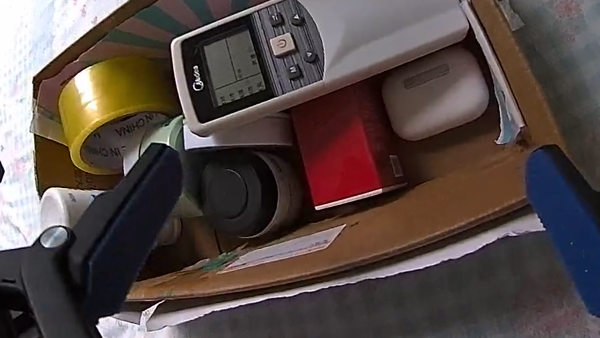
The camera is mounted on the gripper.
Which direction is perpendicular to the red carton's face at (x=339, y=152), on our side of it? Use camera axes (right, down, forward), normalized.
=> [-0.53, 0.05, -0.84]
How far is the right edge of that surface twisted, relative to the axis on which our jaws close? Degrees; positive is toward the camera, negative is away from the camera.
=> 25
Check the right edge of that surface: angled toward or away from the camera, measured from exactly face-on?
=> toward the camera
